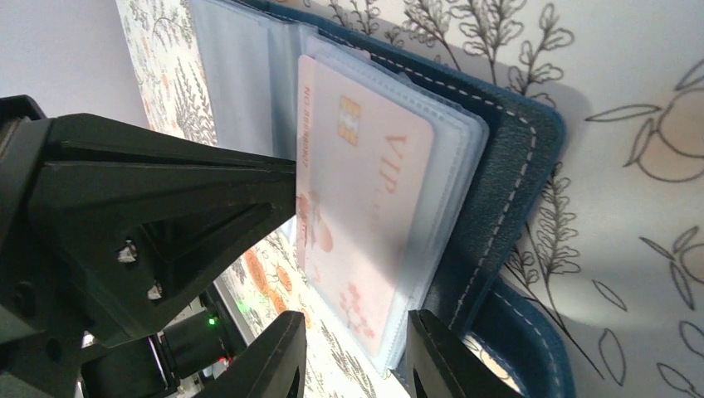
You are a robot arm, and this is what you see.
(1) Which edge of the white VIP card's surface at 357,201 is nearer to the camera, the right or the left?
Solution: The right edge
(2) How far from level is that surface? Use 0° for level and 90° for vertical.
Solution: 0°
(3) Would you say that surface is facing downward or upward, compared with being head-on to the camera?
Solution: Downward
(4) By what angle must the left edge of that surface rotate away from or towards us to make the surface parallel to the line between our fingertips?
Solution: Turn it 51° towards us
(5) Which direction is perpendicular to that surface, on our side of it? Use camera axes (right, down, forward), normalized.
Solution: [-0.79, 0.31, -0.53]
